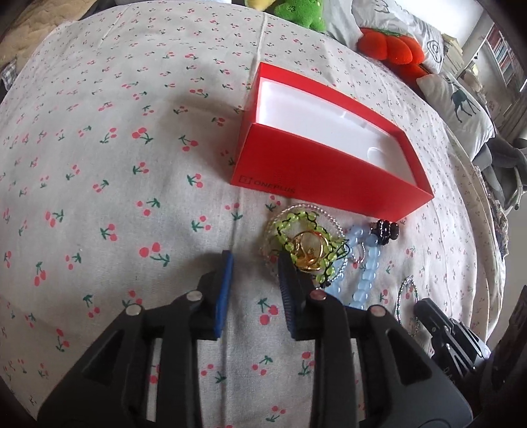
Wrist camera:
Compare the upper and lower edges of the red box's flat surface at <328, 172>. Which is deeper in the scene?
the lower edge
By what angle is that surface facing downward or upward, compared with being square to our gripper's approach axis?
downward by 44 degrees
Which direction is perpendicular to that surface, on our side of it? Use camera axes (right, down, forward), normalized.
(-0.04, 0.88, -0.48)
